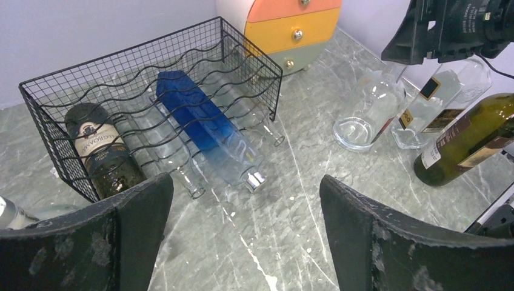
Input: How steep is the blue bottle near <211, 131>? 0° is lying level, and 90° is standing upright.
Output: 0°
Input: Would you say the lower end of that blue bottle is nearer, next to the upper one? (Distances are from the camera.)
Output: Yes
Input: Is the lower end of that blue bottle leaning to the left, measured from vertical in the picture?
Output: No
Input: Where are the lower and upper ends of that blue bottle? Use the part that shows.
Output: <257, 187> and <161, 71>
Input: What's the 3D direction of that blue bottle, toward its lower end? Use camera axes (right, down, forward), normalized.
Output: [0.62, 0.68, -0.39]
